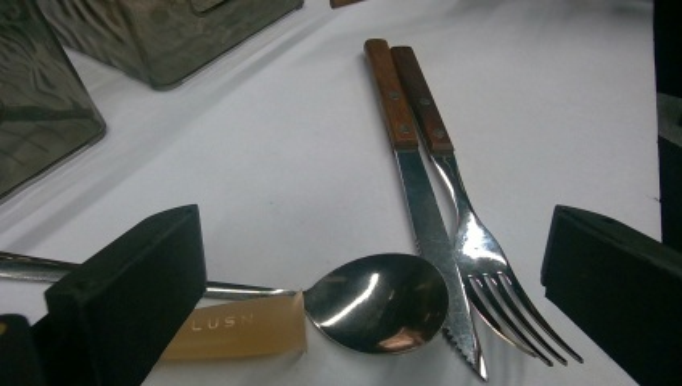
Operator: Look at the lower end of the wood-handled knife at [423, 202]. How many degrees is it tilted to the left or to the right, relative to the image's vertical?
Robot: 17 deg to the right
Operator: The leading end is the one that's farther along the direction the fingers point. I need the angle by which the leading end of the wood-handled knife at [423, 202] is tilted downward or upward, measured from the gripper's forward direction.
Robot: 38 deg upward
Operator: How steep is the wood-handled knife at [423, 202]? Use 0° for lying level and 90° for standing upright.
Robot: 3 deg
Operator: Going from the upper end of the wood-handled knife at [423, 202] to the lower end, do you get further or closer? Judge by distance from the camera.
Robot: Closer
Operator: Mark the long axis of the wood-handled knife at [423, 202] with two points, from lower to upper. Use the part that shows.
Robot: [476, 380] and [373, 38]
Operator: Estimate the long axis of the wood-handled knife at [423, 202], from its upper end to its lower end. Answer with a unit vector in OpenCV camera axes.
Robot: (0.12, 0.82, -0.56)
